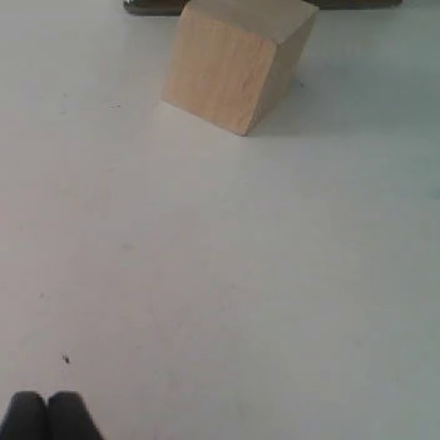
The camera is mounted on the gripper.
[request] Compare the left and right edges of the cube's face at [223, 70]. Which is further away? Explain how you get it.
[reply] Normal (right, down, forward): (-0.31, 0.43, -0.84)
Result: Left
